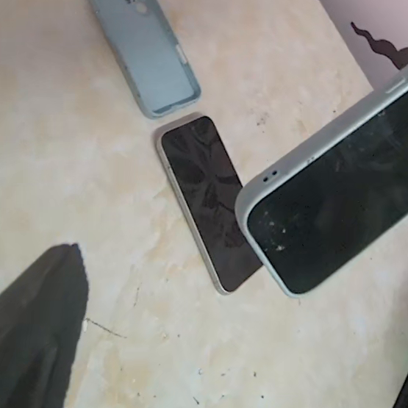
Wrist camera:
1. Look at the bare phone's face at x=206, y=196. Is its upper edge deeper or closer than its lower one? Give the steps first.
Normal (right, down, forward): (0.55, -0.29, -0.79)
Result: Deeper
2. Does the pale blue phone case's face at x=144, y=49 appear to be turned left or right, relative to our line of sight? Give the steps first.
Normal (right, down, forward): (0.56, -0.31, -0.77)
Result: Right
